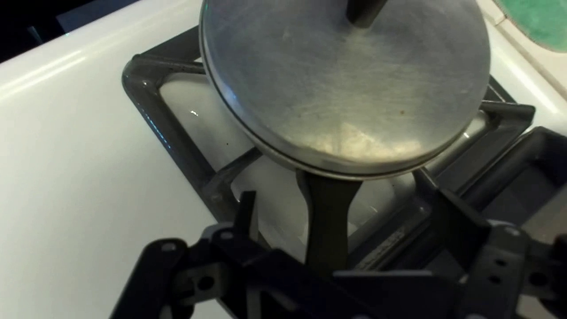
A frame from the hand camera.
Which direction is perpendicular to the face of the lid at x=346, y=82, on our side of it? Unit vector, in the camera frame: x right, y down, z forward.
(0.09, -0.23, -0.97)
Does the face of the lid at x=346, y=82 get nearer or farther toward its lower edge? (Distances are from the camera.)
nearer
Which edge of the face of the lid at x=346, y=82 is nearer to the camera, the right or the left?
left
